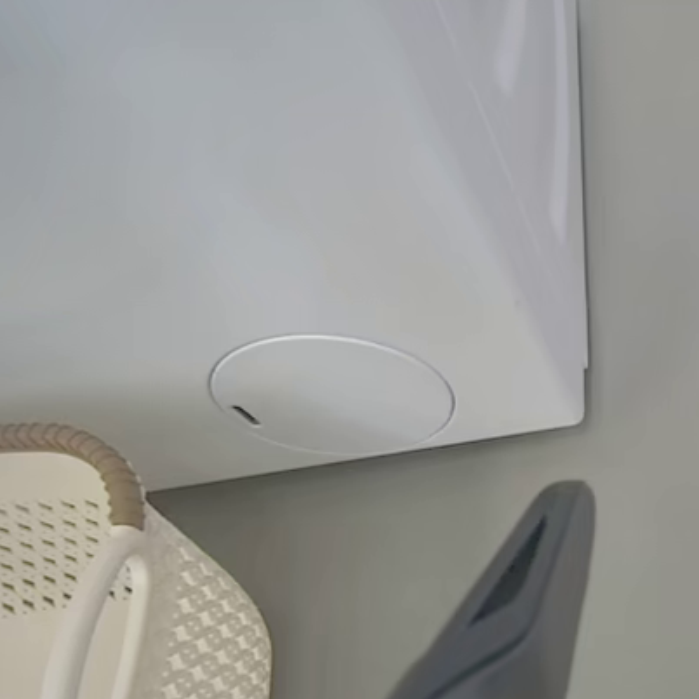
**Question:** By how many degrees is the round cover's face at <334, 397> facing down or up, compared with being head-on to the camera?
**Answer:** Down by 59°.

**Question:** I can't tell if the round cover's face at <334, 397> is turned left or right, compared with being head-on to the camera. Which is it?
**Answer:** Left.

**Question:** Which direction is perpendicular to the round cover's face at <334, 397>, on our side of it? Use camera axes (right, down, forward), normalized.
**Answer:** [-0.10, 0.83, -0.55]

